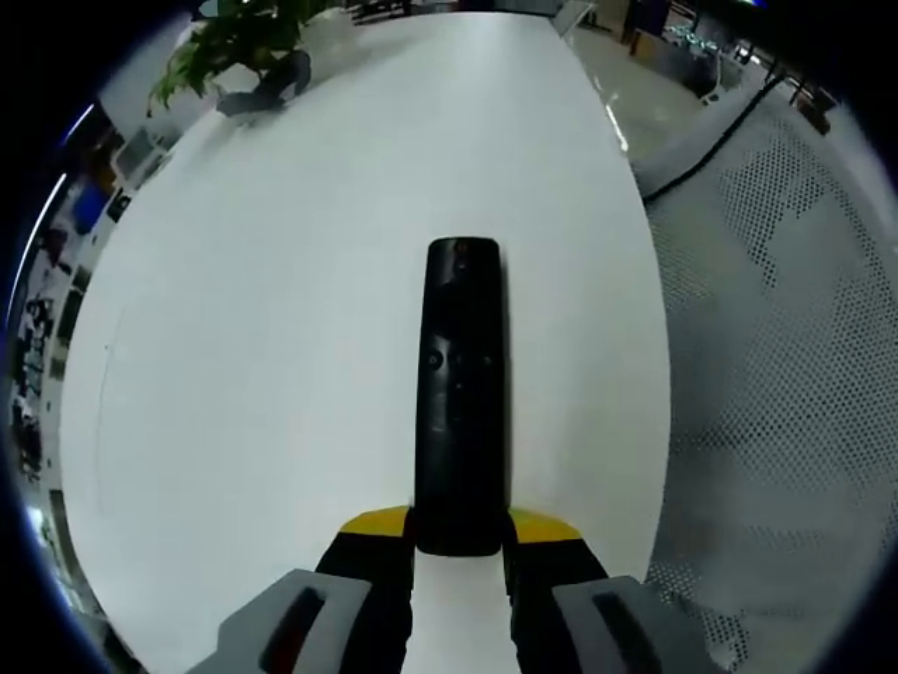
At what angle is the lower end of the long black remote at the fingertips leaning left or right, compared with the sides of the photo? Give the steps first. Ends: lower x=459, y=555; upper x=463, y=237
Result: 1° left
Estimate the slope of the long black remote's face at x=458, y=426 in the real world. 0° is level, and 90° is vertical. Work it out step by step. Normal (right, down, forward): x=-0.08, y=-0.30, z=-0.95
Up: x=-0.10, y=-0.34, z=-0.94
Result: 3°
